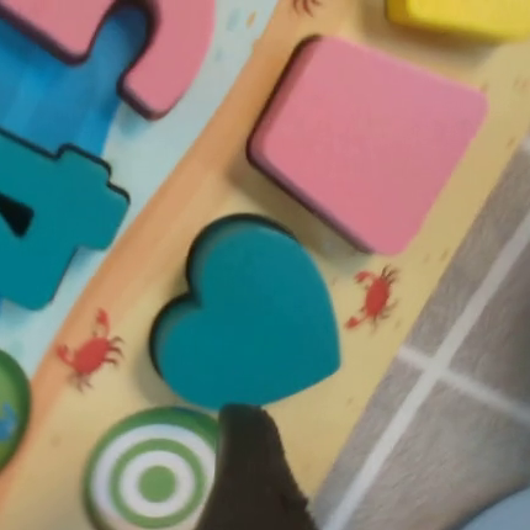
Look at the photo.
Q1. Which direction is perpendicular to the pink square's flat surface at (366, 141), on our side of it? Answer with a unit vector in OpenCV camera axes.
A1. x=0.23, y=0.18, z=-0.96

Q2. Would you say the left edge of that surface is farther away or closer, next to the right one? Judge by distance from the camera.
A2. closer

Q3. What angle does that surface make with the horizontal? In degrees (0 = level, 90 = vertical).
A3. 4°

